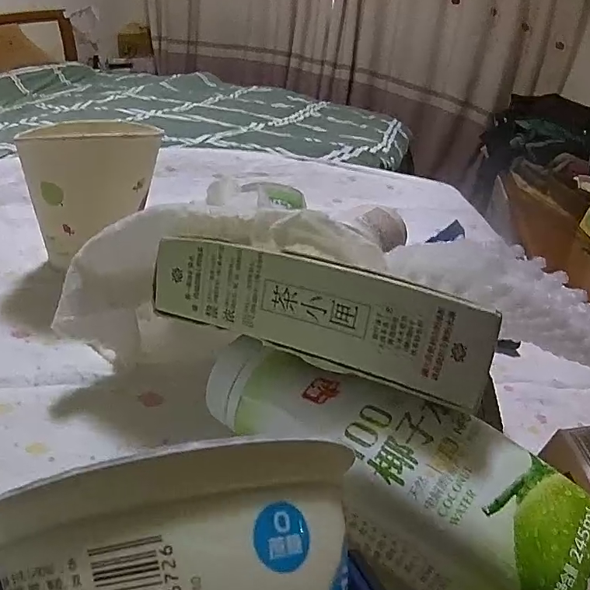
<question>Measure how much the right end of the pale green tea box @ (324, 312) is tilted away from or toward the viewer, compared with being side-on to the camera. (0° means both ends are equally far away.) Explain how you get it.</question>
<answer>Ends: right (490, 369); left (152, 269)
Axis, left to right (right, down, forward): [0.92, 0.23, -0.31]
Result: 16 degrees toward</answer>
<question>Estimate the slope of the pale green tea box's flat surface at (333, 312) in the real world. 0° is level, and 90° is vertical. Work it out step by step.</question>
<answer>Normal (right, down, forward): [-0.34, 0.09, -0.94]
Up: [0.20, -0.83, -0.52]
Result: 70 degrees</answer>
